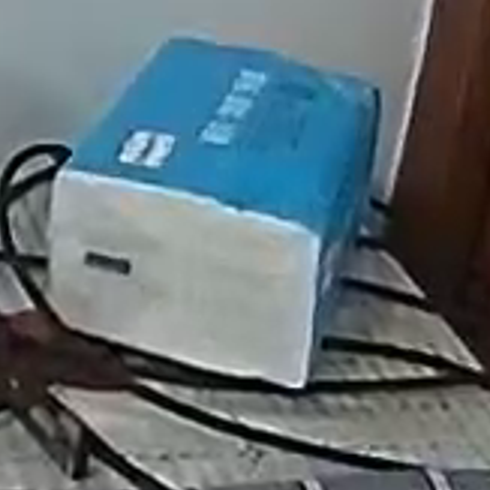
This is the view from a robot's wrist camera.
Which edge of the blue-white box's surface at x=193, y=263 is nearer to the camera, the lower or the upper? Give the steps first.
Normal (right, down, forward): (-0.19, 0.33, -0.93)
Result: Upper
